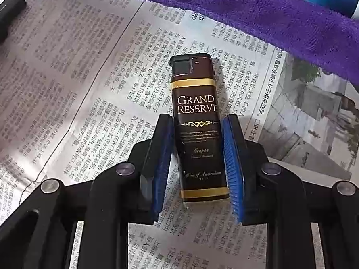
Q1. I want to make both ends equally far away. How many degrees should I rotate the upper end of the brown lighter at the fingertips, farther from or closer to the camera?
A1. Turn it closer to the camera by 11°.

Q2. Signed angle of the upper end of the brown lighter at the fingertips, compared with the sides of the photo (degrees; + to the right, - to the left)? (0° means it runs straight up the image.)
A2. -5

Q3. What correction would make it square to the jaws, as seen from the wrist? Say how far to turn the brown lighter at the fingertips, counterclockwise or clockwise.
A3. Turn it clockwise by 7°.

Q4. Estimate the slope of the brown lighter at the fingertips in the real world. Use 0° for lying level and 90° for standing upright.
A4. 1°.

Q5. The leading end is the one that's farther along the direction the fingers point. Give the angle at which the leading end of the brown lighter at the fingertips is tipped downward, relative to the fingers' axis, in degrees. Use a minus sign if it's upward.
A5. -49

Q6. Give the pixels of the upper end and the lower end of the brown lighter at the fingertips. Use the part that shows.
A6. (191, 53) and (205, 202)

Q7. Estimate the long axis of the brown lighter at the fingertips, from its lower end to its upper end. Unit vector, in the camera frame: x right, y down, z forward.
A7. (-0.07, -0.99, 0.16)

